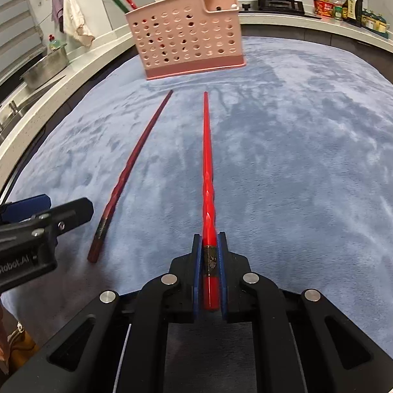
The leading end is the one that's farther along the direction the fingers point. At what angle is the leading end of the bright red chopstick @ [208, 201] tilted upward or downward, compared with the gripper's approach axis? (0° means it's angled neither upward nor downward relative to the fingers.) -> upward by 38°
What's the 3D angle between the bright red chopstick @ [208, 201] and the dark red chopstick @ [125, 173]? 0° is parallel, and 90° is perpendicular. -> 12°
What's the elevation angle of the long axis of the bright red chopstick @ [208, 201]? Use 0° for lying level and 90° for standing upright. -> 3°
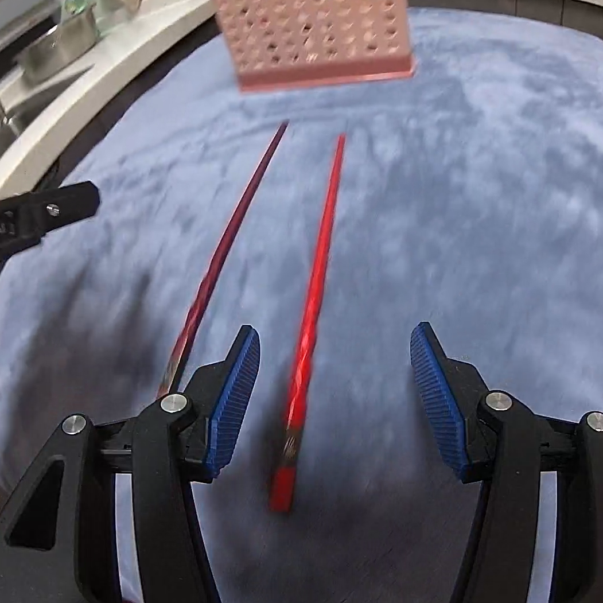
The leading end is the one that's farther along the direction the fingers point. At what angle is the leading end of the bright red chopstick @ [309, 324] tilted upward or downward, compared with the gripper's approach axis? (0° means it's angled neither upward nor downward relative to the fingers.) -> upward by 39°
